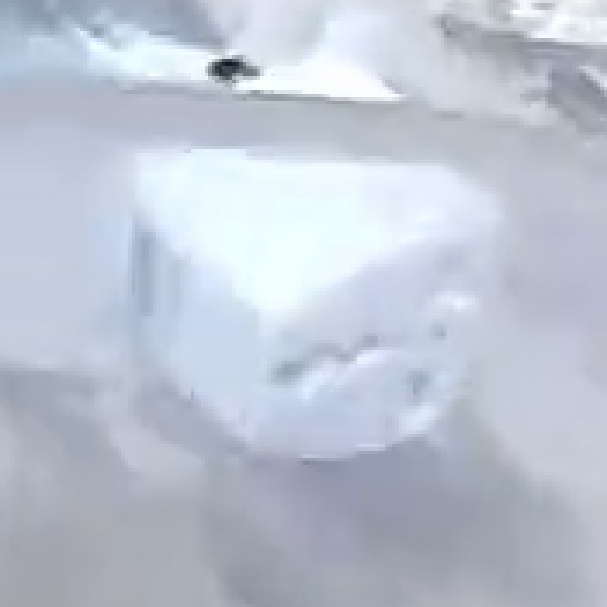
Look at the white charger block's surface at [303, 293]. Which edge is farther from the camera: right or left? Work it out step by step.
Normal (right, down, forward): x=0.44, y=0.68, z=-0.59
Result: Right

